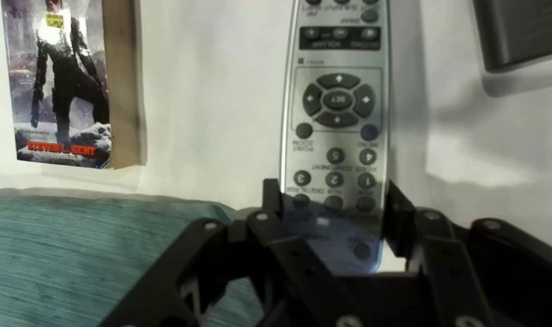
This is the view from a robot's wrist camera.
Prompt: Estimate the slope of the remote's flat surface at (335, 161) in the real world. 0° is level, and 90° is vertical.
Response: 15°

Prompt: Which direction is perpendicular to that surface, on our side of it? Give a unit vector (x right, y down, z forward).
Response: [-0.08, -0.01, -1.00]

